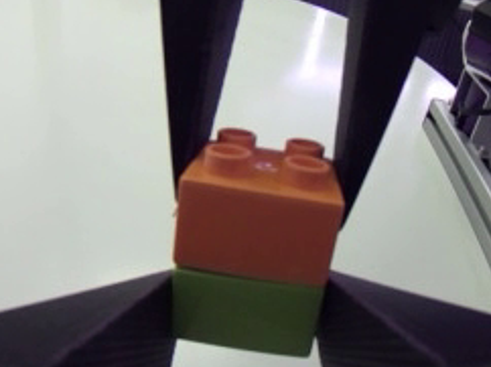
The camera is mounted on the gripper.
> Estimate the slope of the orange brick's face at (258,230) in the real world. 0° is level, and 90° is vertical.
71 degrees
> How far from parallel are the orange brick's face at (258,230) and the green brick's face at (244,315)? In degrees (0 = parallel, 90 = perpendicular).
1 degree
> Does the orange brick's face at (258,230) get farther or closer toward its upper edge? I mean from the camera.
closer
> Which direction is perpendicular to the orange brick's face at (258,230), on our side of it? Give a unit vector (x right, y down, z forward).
[-0.08, 0.33, -0.94]
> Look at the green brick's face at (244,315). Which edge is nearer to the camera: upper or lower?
upper
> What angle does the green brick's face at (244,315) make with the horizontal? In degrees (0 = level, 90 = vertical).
71 degrees
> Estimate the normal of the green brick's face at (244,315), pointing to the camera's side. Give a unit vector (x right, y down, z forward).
[-0.09, 0.33, -0.94]
